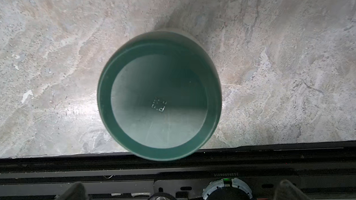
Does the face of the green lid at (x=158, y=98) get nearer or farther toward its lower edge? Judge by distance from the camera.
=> Farther
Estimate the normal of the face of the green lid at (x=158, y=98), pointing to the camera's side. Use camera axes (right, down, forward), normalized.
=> [-0.01, 0.33, -0.95]
